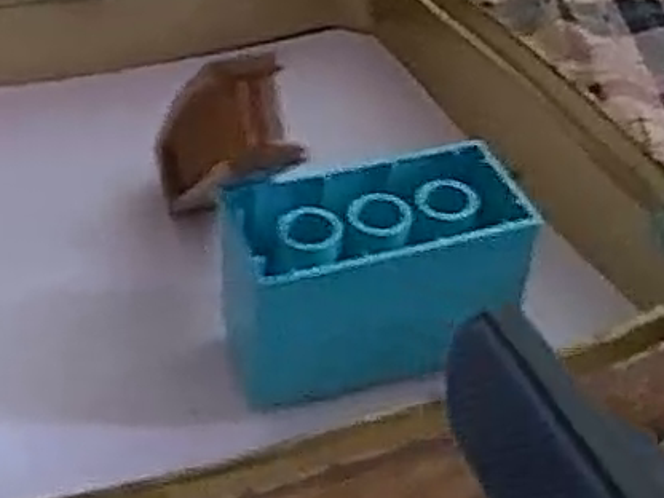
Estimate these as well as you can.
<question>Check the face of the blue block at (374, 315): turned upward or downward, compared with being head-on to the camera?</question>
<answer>Down.</answer>
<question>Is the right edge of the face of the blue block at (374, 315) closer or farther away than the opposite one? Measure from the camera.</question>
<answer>Farther away.</answer>
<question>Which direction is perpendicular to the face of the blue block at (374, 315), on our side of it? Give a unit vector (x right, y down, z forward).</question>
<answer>(0.32, 0.62, -0.72)</answer>
